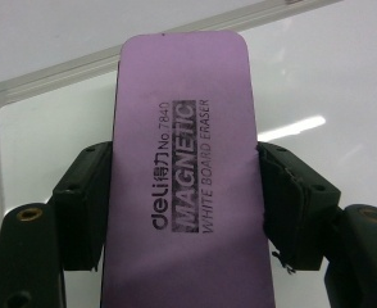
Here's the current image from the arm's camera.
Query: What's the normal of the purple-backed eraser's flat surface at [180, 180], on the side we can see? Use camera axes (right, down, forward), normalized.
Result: x=0.04, y=-0.32, z=-0.95
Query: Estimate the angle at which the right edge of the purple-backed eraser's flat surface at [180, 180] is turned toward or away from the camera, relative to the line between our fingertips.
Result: toward the camera by 4°
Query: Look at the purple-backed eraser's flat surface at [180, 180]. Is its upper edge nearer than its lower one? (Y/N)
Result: N
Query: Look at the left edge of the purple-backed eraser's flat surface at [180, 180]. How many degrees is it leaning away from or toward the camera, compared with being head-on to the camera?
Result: toward the camera by 1°
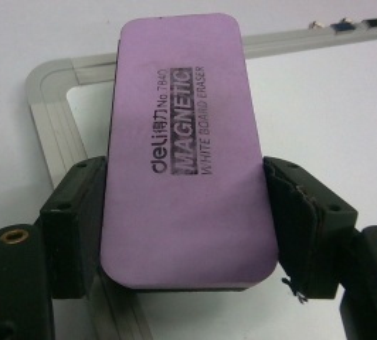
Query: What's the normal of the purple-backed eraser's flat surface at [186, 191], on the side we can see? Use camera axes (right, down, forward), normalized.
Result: x=0.12, y=-0.39, z=-0.91
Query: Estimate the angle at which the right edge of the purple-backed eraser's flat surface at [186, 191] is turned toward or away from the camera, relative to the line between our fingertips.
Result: away from the camera by 1°
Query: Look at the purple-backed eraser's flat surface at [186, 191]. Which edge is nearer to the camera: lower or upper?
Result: the lower edge
